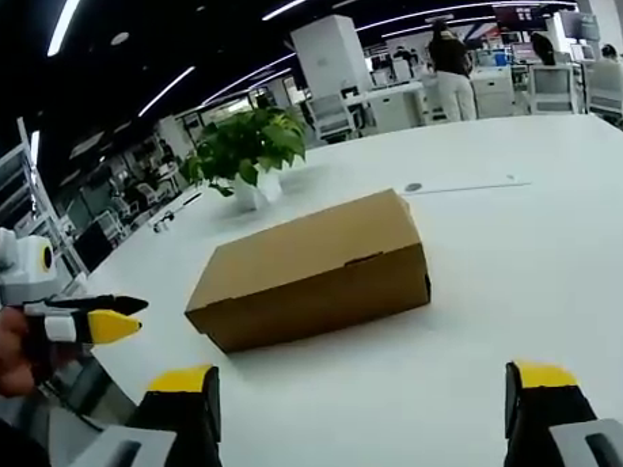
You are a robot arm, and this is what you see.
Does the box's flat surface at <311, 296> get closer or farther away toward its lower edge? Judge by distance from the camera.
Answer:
Farther away
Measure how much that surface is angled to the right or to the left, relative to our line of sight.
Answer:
2° left
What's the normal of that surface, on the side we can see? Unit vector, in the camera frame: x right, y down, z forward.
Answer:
x=-0.04, y=0.51, z=-0.86
